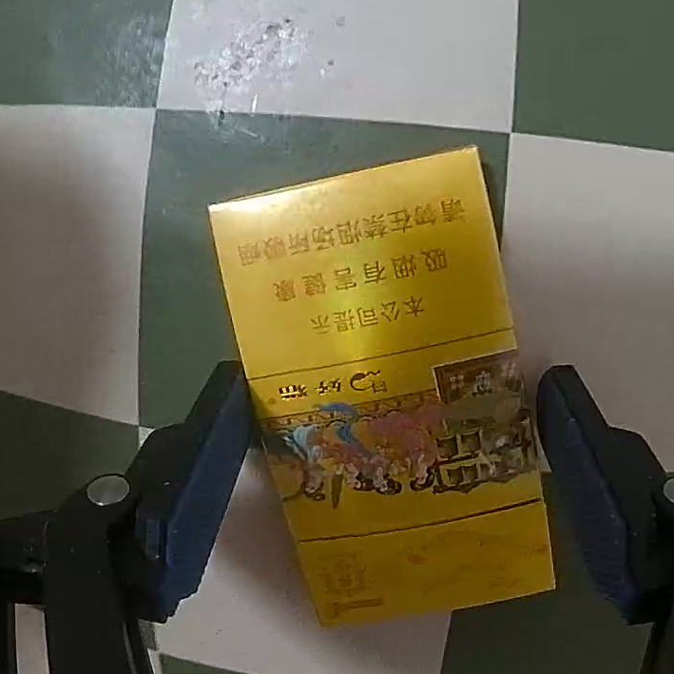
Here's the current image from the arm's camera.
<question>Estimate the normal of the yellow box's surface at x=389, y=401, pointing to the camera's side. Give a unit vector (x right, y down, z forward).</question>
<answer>[-0.11, 0.17, -0.98]</answer>
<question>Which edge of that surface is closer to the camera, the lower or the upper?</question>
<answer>Upper.</answer>
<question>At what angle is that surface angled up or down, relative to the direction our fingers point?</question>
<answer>16° up.</answer>
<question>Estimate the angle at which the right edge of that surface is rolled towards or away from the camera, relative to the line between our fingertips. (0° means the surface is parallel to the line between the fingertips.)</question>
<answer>1° towards.</answer>
